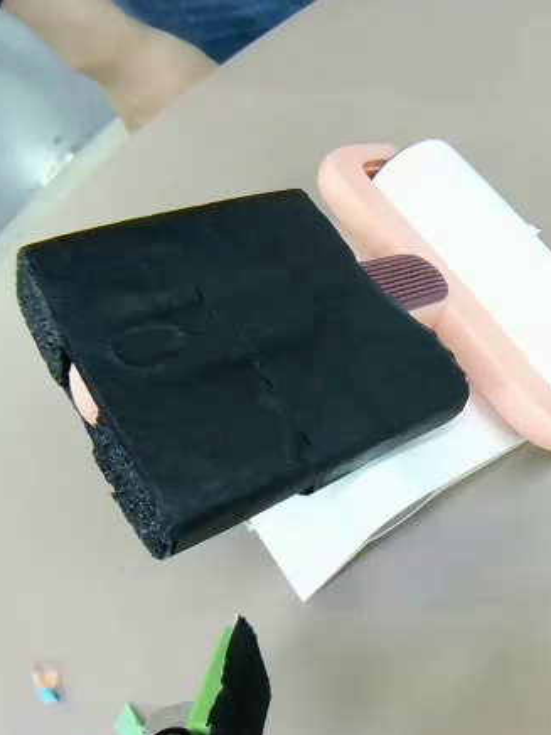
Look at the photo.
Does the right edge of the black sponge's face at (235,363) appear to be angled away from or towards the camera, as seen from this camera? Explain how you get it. Normal (right, down, forward): x=0.26, y=-0.59, z=-0.77
Result: Away from the camera
